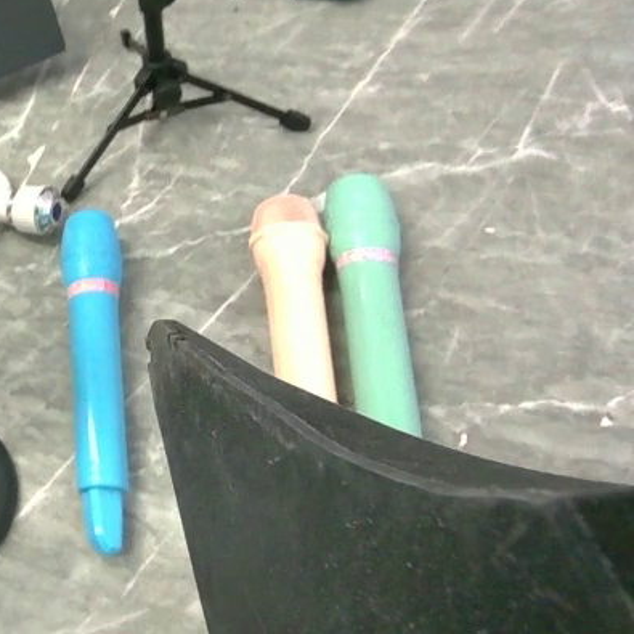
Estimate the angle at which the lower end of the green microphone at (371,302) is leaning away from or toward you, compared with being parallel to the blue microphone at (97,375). 1° toward
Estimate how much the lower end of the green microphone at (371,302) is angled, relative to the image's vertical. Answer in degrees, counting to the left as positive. -7
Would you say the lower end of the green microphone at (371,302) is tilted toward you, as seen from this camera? yes
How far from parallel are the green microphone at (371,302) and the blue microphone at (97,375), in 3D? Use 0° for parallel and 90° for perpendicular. 7°
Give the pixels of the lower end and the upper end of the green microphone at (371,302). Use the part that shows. (388,435) and (355,174)
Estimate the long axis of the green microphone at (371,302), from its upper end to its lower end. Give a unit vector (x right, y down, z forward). (0.05, 0.92, -0.39)
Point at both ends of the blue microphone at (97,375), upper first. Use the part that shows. (87,210) and (108,554)
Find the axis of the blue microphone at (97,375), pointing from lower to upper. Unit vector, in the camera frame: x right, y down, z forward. (-0.18, -0.91, 0.39)
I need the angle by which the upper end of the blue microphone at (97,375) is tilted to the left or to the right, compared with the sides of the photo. 3° left
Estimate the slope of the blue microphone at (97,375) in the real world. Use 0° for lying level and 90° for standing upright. 4°
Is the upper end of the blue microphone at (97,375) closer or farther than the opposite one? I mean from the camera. farther
